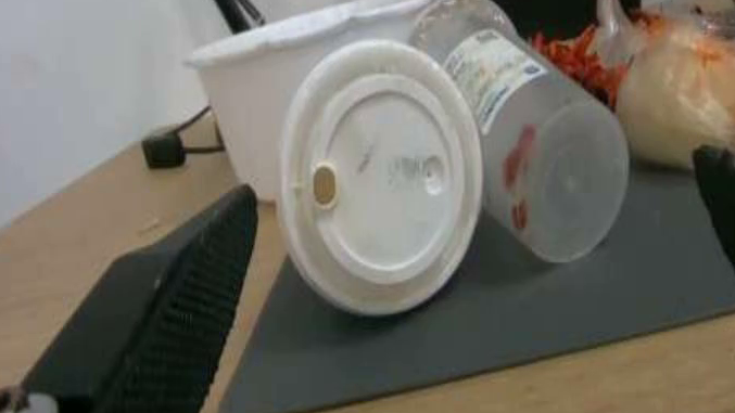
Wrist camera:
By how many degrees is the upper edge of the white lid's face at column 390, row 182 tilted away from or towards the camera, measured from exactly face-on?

0 deg

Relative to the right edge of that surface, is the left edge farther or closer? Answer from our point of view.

Closer

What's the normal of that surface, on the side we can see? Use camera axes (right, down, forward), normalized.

x=0.14, y=0.04, z=-0.99

